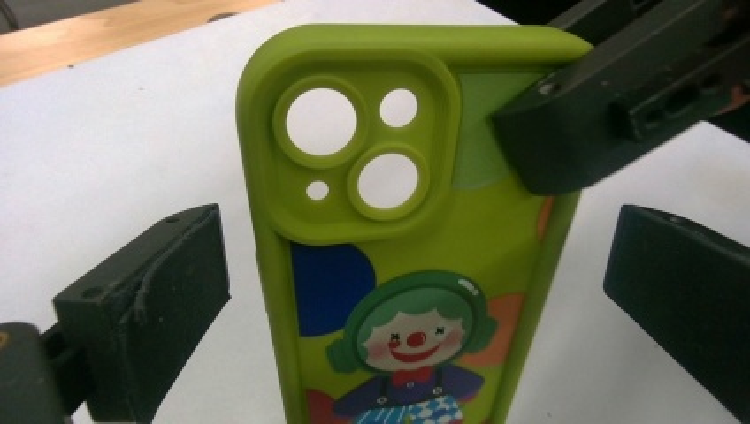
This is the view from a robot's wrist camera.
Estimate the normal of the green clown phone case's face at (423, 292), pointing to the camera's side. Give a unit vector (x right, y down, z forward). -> x=0.20, y=0.51, z=-0.84
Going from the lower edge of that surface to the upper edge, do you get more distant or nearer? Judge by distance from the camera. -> Nearer
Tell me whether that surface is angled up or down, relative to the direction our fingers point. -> Down
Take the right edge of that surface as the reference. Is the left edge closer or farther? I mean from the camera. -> Closer
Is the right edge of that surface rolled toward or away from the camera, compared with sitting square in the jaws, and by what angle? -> 12° away
